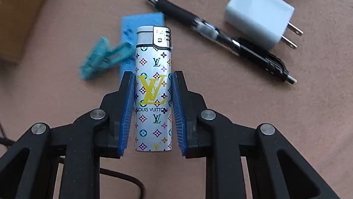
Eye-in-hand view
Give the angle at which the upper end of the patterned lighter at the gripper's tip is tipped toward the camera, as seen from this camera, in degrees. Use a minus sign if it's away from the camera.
-5

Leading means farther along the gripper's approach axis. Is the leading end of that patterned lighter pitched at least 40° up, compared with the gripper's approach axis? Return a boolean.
True

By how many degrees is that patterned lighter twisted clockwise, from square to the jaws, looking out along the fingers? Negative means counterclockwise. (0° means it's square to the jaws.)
-1

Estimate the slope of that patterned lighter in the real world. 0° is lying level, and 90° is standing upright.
1°

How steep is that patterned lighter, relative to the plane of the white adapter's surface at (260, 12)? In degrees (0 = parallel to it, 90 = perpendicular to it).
1°

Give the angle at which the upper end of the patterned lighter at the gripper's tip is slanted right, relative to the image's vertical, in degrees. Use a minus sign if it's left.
-1

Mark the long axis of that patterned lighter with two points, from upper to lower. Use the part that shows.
(152, 25) and (154, 151)

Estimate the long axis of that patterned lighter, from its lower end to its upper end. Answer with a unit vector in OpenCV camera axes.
x=-0.03, y=-1.00, z=0.02

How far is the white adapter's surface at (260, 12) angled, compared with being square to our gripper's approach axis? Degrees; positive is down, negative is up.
-36

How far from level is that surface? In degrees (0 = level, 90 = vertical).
0°

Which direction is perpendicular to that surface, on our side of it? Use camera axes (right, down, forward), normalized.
x=-0.16, y=0.01, z=-0.99

